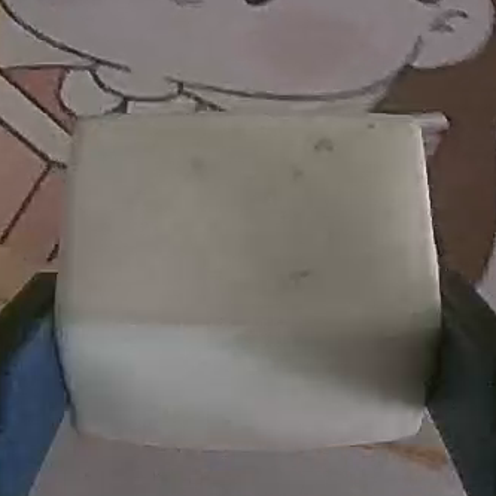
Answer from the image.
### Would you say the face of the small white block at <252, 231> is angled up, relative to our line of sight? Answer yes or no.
Yes

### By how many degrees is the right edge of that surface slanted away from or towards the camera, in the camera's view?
2° towards

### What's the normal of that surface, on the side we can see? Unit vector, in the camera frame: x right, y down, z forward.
[-0.04, -0.56, -0.83]

